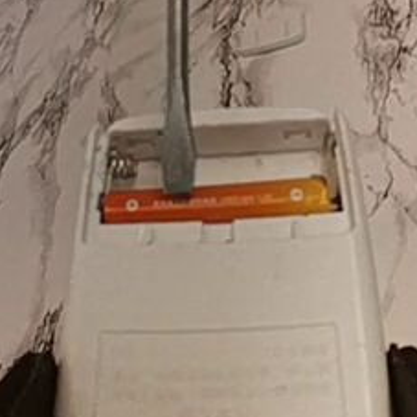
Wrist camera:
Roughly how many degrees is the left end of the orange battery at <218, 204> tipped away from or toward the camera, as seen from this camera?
Away from the camera by 4 degrees
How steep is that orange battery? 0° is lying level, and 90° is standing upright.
17 degrees
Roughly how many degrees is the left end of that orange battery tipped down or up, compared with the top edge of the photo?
Down by 4 degrees
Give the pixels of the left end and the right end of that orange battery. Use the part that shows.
<103, 211> and <334, 193>
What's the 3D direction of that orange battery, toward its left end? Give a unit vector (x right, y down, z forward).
[-0.99, 0.08, 0.09]
